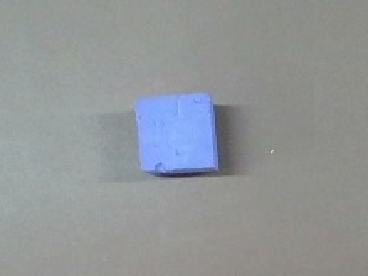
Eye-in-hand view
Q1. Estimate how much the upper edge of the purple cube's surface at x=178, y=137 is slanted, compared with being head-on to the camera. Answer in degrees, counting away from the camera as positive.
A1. 4

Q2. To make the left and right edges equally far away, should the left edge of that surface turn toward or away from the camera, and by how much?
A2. turn it 6 degrees toward the camera

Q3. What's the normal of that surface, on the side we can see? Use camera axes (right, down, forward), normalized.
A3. (-0.09, -0.08, -0.99)

